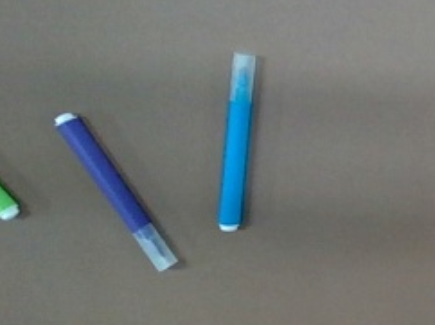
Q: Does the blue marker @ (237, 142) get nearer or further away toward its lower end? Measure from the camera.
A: Further away
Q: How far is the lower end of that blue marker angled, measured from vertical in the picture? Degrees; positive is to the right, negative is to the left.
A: -5
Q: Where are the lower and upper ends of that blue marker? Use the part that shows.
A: (228, 231) and (245, 53)
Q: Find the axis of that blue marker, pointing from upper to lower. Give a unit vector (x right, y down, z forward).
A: (-0.08, 0.97, 0.22)
